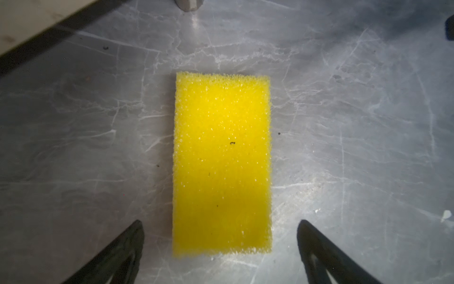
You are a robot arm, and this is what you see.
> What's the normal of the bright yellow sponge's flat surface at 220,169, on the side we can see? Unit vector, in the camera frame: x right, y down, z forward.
x=0.13, y=-0.03, z=-0.99
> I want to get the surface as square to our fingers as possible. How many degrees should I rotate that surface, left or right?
Turn it left by 5°.
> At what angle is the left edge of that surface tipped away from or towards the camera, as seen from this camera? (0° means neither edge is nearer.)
Towards by 5°.
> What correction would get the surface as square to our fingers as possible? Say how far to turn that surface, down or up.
Turn it down by 29°.
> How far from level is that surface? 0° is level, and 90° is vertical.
1°.
